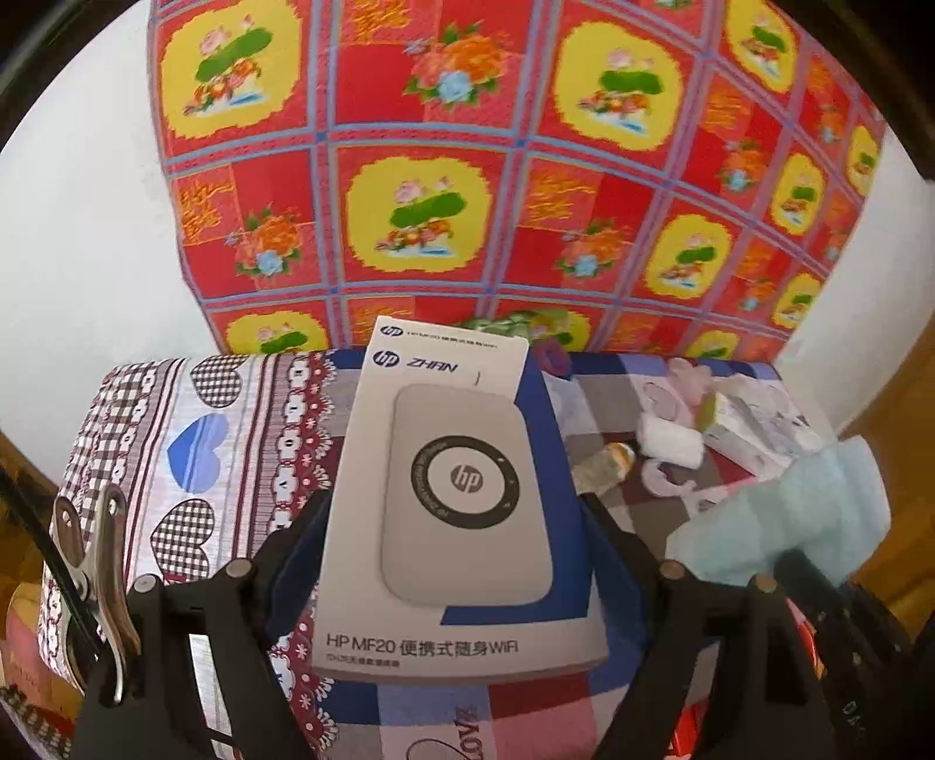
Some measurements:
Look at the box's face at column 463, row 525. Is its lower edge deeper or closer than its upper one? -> closer
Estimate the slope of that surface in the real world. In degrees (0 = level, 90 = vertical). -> 8 degrees
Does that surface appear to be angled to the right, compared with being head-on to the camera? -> yes
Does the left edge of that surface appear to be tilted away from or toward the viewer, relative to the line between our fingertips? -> toward
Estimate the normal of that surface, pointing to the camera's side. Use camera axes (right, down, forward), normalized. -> (0.23, -0.71, -0.66)
